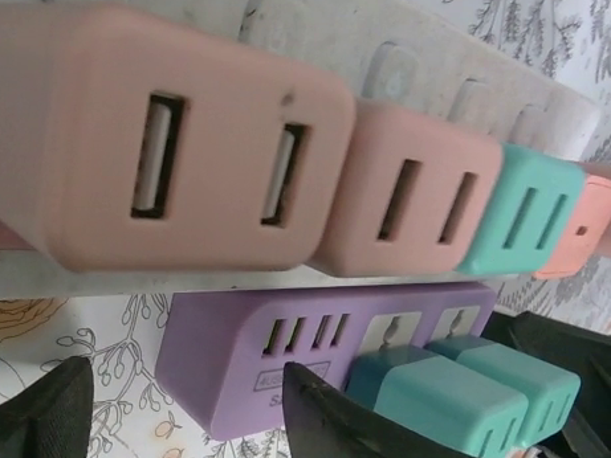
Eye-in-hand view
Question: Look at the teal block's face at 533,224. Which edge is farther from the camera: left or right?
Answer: right

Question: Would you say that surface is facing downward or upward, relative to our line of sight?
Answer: down

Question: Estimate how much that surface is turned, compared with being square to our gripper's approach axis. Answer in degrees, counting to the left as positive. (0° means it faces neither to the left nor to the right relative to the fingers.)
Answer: -37

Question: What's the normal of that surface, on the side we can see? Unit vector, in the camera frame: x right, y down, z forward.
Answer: (0.72, 0.31, -0.62)

